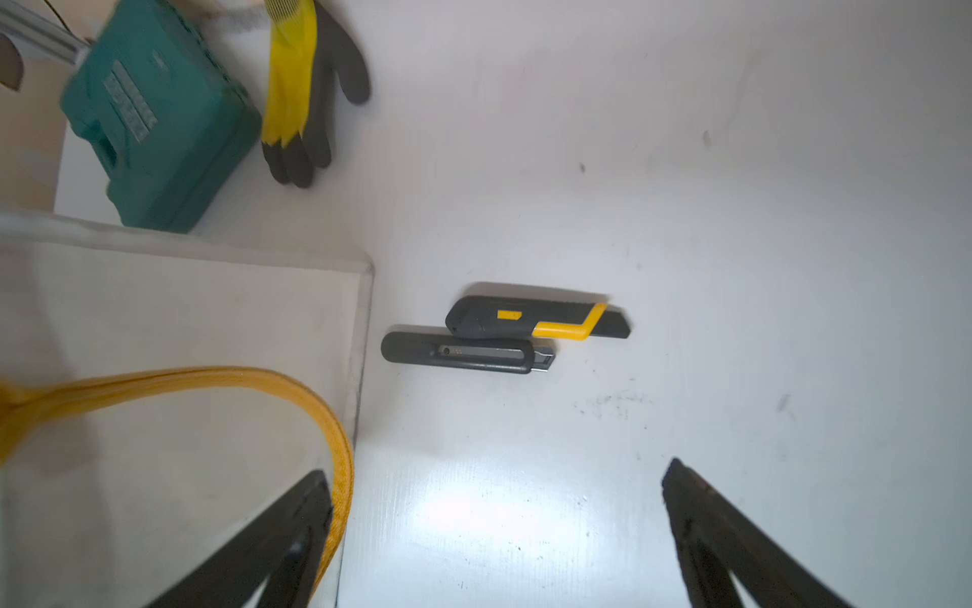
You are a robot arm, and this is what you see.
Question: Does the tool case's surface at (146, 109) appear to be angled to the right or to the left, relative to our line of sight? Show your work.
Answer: Normal (right, down, forward): x=-0.25, y=-0.06, z=-0.97
Result: To the left.

